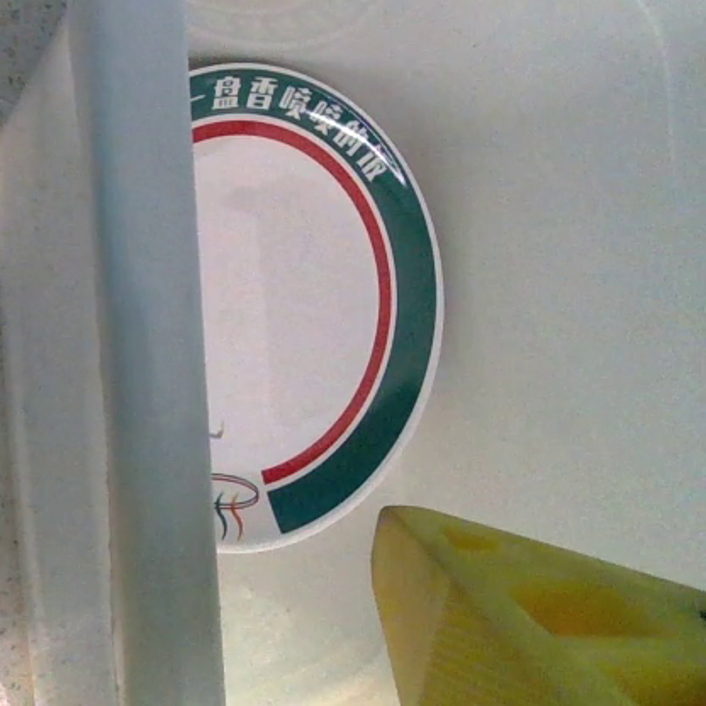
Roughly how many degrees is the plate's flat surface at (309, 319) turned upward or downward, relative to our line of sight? 3° down.
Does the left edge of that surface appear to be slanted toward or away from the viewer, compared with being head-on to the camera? Toward.
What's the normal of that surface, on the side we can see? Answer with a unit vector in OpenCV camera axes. (0.60, 0.09, -0.79)
